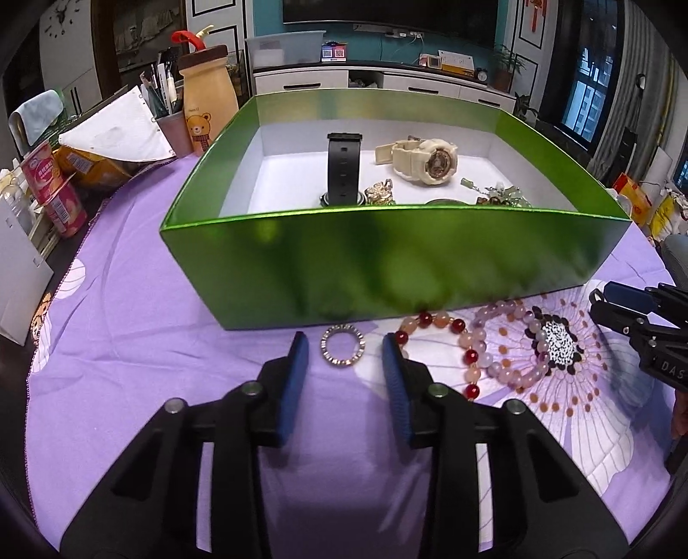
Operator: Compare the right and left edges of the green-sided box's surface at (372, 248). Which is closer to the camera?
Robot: left
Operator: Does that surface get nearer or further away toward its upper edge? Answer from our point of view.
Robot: nearer
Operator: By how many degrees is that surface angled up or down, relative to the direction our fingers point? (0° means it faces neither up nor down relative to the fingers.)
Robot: 36 degrees down
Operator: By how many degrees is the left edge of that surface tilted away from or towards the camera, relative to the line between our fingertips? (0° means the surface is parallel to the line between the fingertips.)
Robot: 6 degrees towards
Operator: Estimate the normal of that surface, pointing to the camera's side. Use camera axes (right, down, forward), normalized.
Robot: x=0.11, y=0.79, z=-0.60
